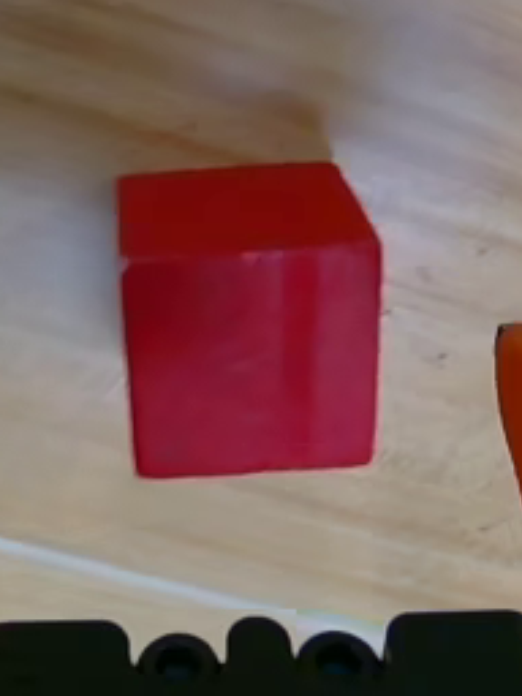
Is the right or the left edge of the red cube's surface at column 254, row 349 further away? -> The right edge.
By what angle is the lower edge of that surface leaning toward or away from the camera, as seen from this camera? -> 28° away from the camera.
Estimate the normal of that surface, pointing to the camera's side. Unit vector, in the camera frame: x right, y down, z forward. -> x=0.16, y=0.46, z=-0.87
